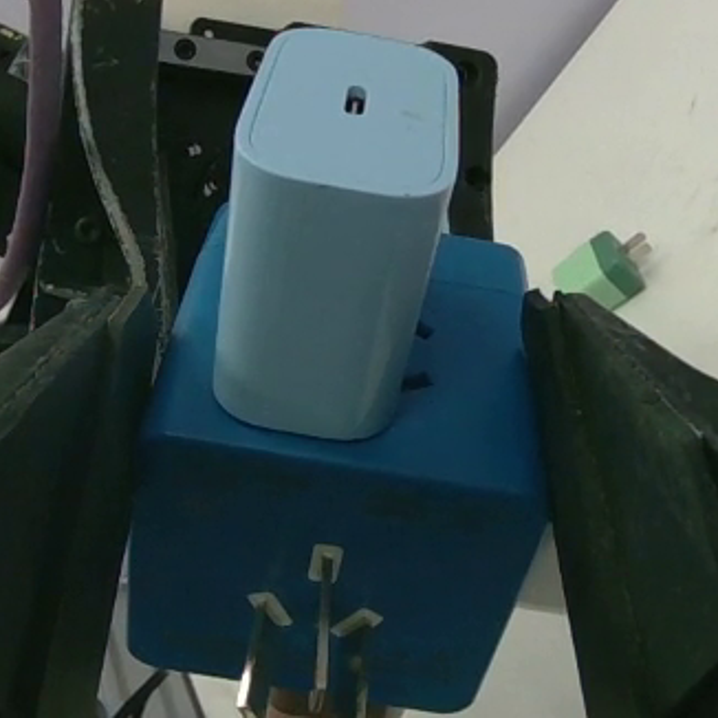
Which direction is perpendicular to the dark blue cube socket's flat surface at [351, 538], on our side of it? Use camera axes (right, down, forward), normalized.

x=-0.06, y=0.58, z=-0.81

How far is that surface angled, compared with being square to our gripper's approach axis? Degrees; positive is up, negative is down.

25

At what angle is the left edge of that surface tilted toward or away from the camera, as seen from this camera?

Away from the camera by 6 degrees

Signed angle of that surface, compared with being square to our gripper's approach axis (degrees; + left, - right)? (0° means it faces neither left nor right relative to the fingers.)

4

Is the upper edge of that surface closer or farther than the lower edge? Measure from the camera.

Closer

